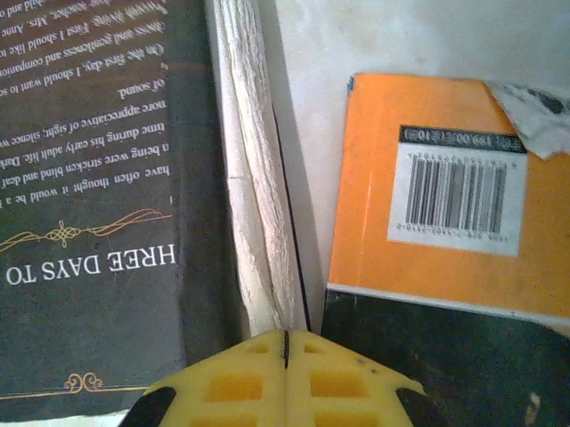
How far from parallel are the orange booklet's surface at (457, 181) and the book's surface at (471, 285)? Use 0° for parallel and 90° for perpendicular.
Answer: 0°.
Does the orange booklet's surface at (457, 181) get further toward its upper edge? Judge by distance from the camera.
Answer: Yes.
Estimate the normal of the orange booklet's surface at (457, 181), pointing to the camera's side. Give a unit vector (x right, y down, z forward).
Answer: (-0.15, -0.07, -0.99)
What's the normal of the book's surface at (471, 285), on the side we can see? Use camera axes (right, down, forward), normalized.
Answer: (-0.15, -0.07, -0.99)
